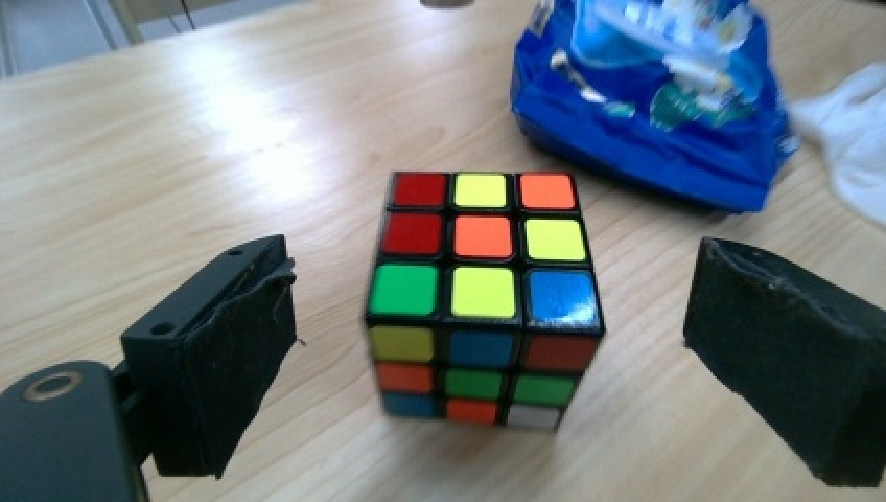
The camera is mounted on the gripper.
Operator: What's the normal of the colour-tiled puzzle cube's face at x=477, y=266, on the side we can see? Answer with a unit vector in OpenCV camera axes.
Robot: x=-0.04, y=-0.65, z=-0.76
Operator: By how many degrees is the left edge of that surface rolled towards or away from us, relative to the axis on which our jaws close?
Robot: Away from us by 2°
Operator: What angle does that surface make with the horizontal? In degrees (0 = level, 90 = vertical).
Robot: 2°
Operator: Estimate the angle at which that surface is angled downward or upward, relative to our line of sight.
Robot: Upward by 39°
